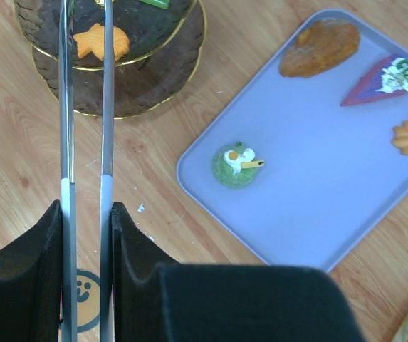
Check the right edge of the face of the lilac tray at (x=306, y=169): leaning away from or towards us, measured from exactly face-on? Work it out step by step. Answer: Normal (right, down, forward): x=0.14, y=-0.09, z=-0.99
Result: away from us
